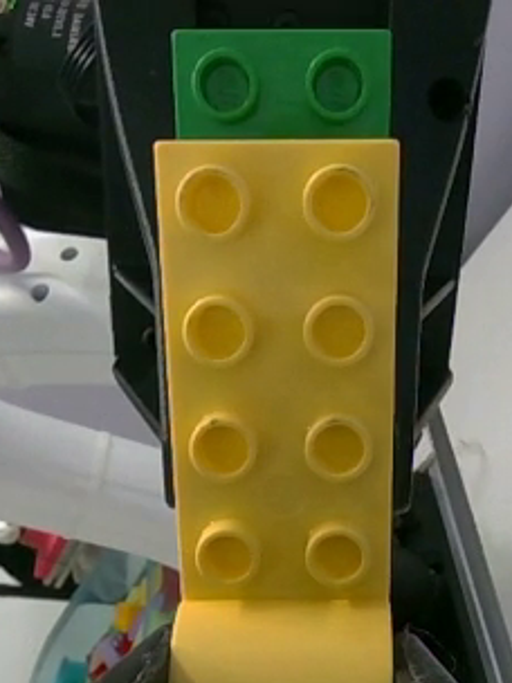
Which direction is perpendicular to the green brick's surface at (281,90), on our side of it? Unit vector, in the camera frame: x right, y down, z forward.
(-0.12, 0.14, -0.98)
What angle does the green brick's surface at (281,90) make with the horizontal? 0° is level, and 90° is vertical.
69°.
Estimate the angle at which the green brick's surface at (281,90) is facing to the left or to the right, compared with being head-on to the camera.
To the left by 5°.
